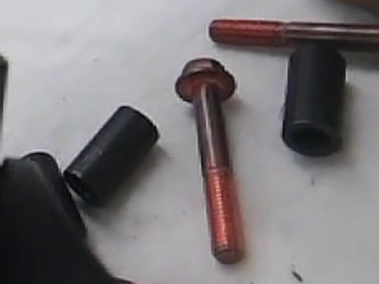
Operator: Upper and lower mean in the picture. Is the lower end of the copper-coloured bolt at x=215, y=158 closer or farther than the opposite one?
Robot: Closer
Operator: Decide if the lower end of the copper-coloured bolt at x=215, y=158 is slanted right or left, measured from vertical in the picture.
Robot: Right
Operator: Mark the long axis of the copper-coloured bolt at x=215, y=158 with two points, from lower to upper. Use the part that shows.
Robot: x=231, y=263 and x=200, y=58
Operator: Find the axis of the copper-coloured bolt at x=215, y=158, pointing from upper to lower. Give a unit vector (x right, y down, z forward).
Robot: (0.07, 0.80, -0.59)
